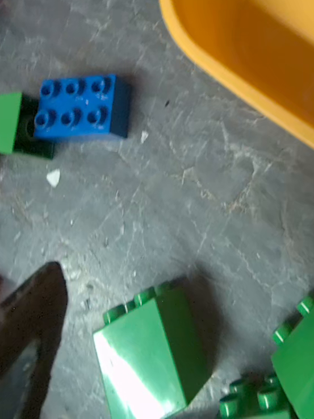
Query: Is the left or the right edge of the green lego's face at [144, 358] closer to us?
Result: The right edge
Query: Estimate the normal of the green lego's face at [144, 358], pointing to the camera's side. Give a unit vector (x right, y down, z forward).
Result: (-0.42, -0.02, -0.91)
